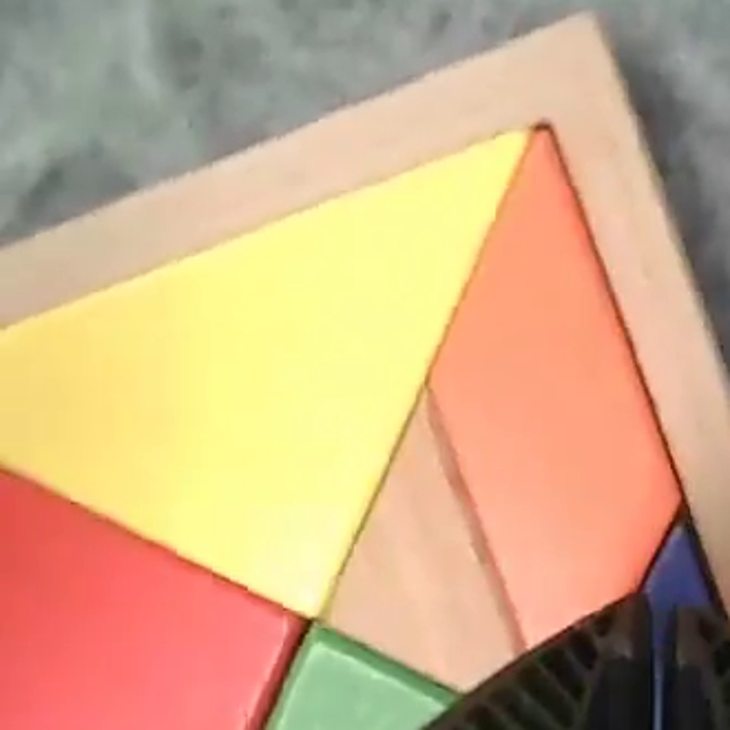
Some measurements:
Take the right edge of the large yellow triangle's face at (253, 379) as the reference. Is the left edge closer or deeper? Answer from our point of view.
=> Deeper
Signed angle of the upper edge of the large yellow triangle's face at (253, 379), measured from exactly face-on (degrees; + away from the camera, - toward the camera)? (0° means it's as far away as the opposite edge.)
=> -2
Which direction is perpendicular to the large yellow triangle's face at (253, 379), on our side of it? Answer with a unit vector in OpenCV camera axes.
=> [-0.40, 0.02, -0.92]
